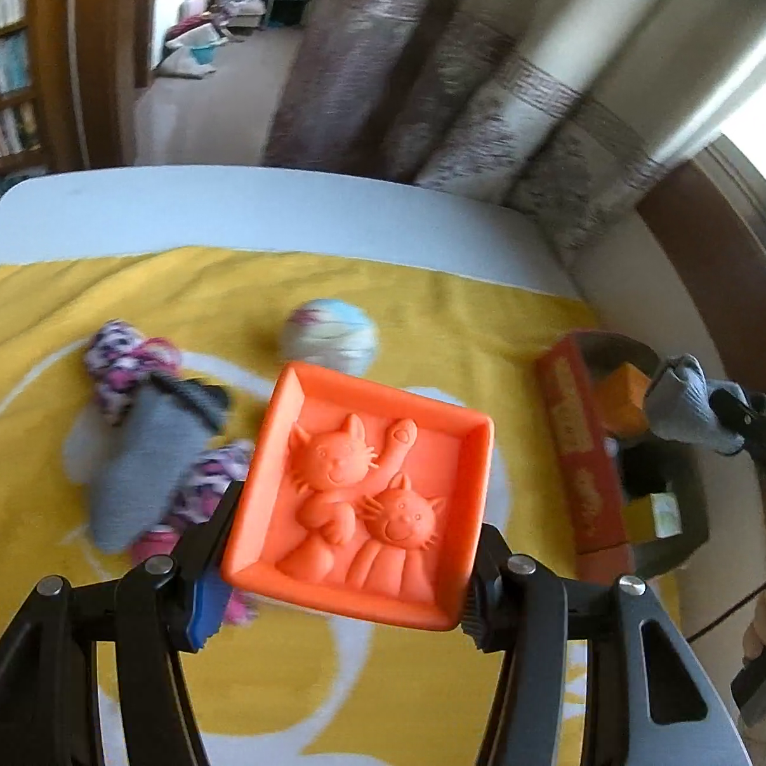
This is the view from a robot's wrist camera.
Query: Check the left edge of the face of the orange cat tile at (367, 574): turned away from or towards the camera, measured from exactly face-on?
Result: Towards
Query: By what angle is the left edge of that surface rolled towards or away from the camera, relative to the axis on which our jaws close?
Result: 5 degrees towards
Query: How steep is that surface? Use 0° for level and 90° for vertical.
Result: 9 degrees
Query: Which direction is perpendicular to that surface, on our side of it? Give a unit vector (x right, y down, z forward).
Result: [0.19, -0.41, -0.89]
